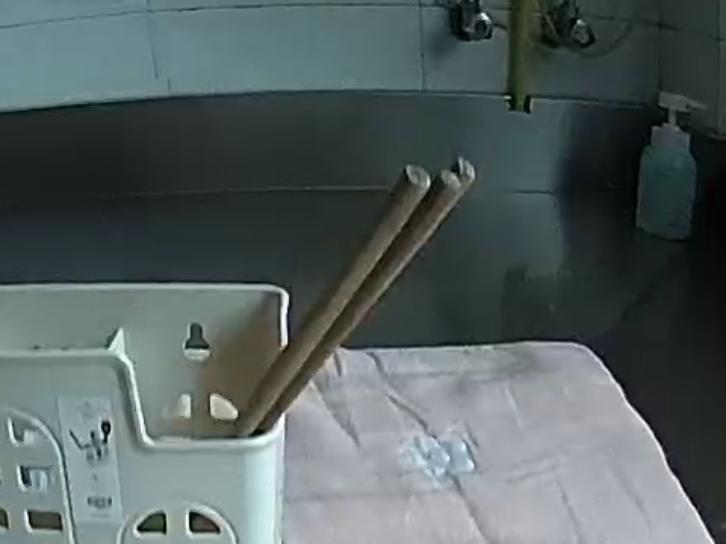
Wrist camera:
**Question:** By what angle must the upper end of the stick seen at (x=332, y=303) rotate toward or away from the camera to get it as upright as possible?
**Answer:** Turn it 21° away from the camera.

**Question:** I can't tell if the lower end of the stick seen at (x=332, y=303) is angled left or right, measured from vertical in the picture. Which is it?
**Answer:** Left.

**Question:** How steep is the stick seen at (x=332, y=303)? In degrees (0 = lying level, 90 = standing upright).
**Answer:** 55°.

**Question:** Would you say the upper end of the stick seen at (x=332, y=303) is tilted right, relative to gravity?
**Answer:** Yes.

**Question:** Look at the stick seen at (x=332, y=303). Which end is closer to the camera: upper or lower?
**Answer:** The upper end.

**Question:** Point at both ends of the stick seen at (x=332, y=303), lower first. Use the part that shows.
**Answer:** (x=234, y=433) and (x=426, y=172)

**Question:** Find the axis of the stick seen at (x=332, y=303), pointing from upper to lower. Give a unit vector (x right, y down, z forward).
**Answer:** x=-0.50, y=0.67, z=0.55

